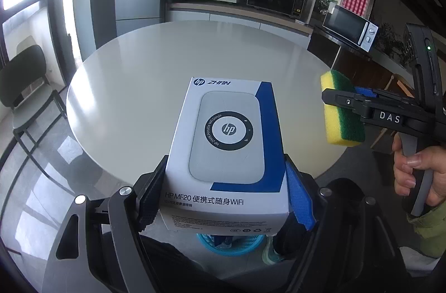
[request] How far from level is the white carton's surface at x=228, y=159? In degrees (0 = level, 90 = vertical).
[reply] 8°.
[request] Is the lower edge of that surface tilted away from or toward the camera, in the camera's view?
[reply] Toward the camera.
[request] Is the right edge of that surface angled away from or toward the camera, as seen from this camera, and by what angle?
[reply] 3° away from the camera.
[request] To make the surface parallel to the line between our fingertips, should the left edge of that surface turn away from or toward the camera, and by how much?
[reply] Turn it 1° away from the camera.
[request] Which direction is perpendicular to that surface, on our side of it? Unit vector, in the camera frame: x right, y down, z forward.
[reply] [0.02, -0.50, -0.86]
